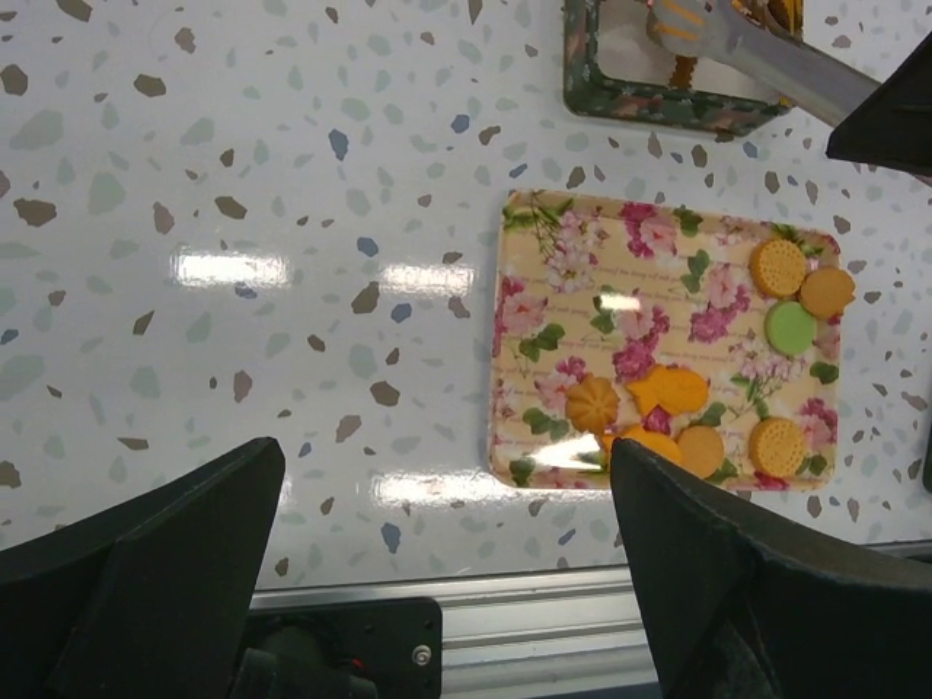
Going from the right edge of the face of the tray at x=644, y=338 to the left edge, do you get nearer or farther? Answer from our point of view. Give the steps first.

Normal (right, down, forward): x=0.21, y=-0.04, z=-0.98
Result: nearer

